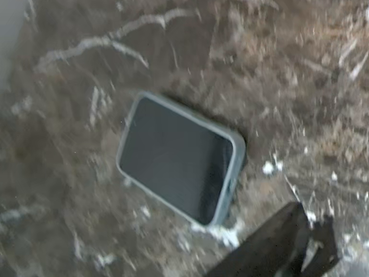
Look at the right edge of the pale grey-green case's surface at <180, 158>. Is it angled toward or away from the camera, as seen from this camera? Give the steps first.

Normal (right, down, forward): [-0.85, 0.02, -0.52]
Result: toward the camera

